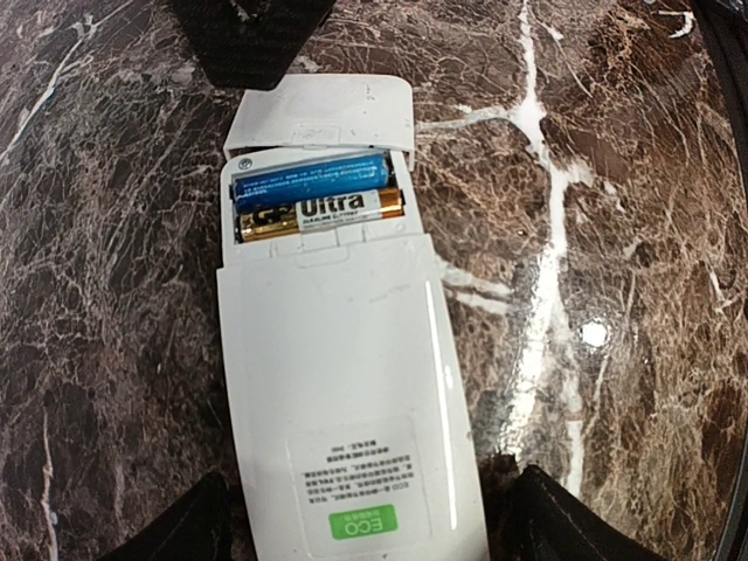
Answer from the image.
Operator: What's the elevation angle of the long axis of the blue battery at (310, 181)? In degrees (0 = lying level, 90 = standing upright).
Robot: 0°.
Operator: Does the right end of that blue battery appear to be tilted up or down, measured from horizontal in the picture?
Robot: Up.
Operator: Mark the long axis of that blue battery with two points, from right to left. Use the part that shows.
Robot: (388, 168) and (233, 196)
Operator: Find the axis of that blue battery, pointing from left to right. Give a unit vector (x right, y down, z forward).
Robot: [0.99, -0.16, 0.04]
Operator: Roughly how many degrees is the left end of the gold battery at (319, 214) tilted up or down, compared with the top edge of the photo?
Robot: 10° down.
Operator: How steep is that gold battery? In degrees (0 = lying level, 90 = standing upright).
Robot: 0°.
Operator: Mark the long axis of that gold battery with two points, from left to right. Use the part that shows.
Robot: (236, 230) and (402, 200)
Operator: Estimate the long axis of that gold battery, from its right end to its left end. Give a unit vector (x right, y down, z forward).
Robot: [-0.98, 0.18, -0.06]
